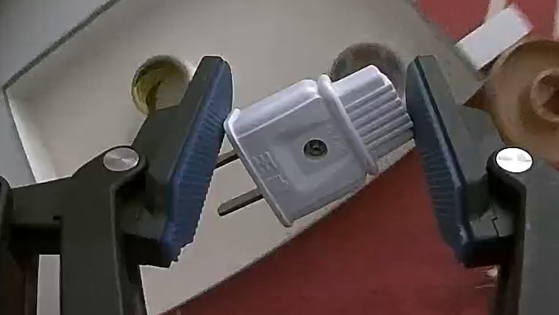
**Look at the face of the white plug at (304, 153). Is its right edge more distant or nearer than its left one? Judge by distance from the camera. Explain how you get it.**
Normal (right, down, forward): x=0.12, y=0.17, z=-0.98
Result: more distant

